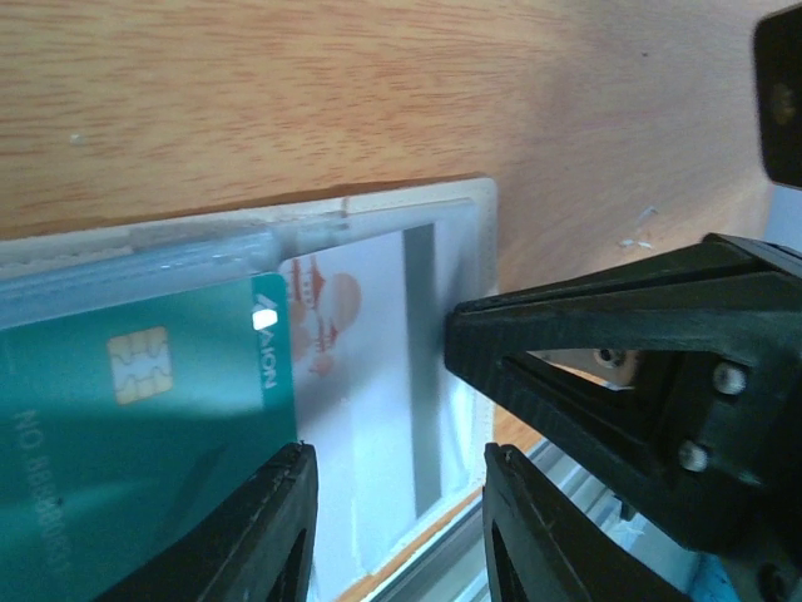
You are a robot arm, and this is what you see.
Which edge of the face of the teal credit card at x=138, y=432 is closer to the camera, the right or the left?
left

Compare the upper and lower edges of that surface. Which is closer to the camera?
upper

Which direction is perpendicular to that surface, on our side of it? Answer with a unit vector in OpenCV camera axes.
x=0.74, y=0.18, z=-0.65

